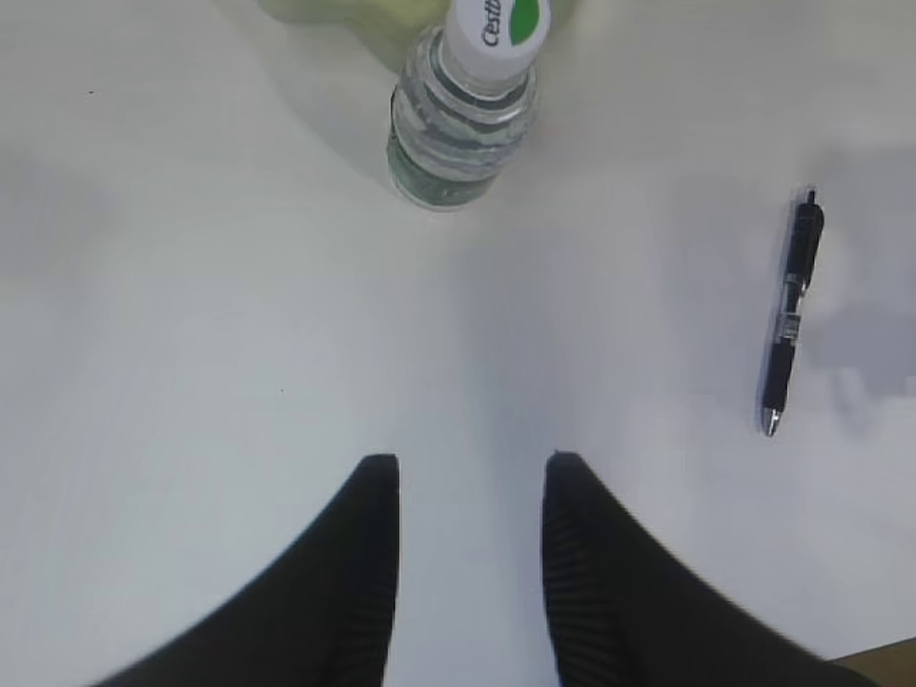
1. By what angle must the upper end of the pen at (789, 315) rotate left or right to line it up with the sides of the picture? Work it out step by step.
Ends: upper (814, 190); lower (766, 435)
Result: Turn it 11° left
